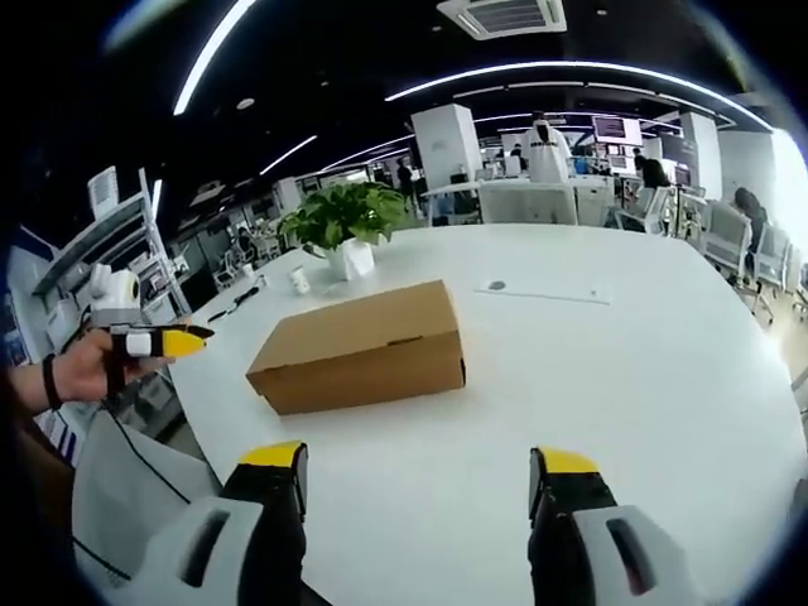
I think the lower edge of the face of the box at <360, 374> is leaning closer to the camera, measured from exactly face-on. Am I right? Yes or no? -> No
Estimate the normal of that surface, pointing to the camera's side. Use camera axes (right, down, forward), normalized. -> (0.00, 0.46, -0.89)
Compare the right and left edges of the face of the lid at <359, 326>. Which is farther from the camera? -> Left
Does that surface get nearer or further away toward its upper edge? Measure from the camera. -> Further away
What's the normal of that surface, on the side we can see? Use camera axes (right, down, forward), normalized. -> (-0.25, -0.87, -0.43)
